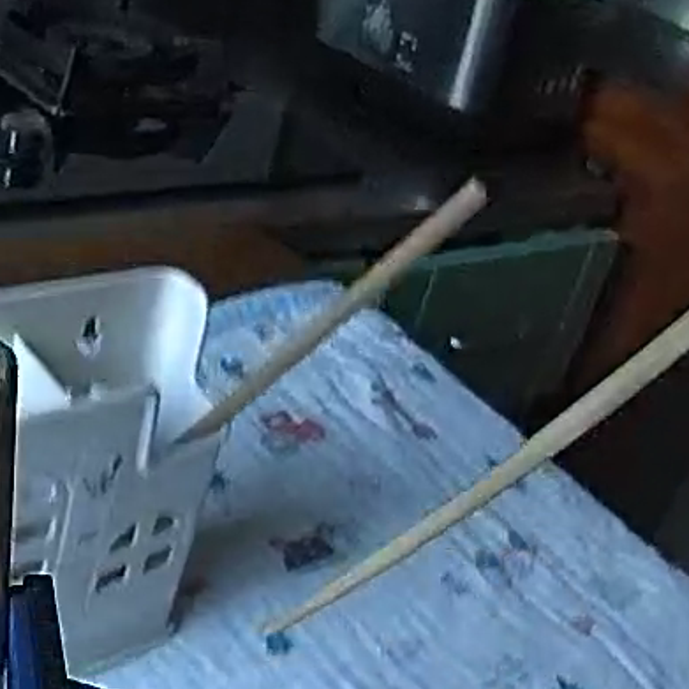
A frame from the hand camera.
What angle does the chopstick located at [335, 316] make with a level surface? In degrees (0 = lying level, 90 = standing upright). 60°
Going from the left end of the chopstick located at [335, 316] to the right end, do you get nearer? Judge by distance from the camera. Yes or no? yes
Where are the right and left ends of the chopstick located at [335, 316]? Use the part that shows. [483, 184] and [183, 444]
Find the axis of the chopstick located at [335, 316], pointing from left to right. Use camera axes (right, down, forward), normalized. [0.69, -0.56, -0.46]
